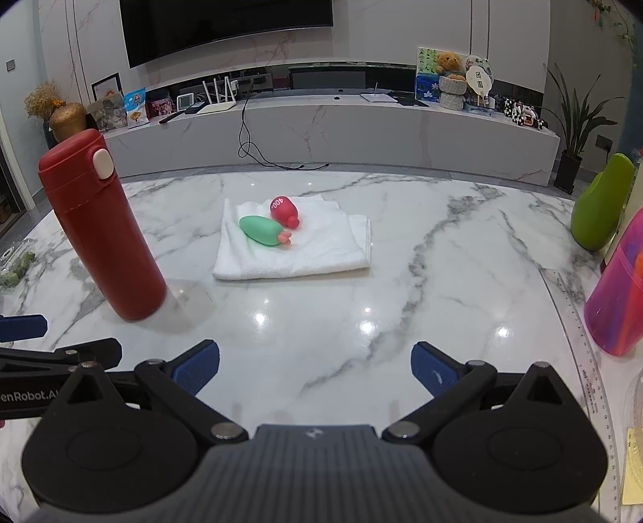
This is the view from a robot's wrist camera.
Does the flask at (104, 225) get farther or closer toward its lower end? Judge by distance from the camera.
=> farther
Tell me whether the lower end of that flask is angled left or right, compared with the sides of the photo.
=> right
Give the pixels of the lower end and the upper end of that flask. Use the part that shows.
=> (149, 316) and (73, 131)
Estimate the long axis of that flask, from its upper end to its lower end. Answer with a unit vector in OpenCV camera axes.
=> x=-0.02, y=0.76, z=0.65
